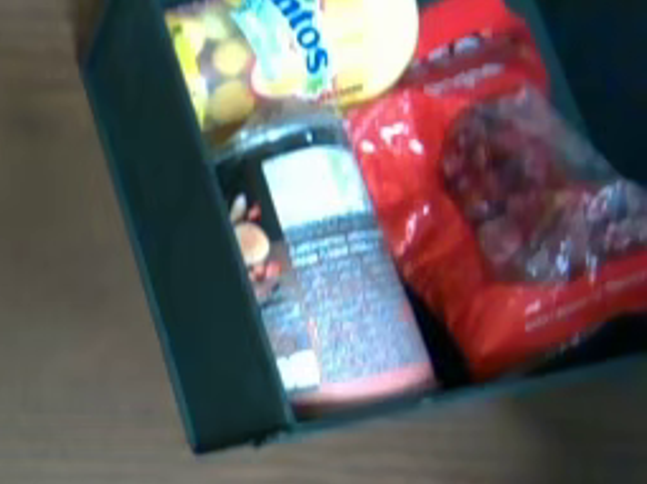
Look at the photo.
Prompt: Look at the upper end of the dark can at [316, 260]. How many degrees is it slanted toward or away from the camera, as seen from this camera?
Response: 7° away

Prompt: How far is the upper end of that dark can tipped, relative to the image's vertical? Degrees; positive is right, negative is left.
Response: -18

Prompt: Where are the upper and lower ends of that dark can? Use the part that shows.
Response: [270, 119] and [363, 404]

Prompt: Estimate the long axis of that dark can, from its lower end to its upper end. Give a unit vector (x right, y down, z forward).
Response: (-0.30, -0.94, 0.14)

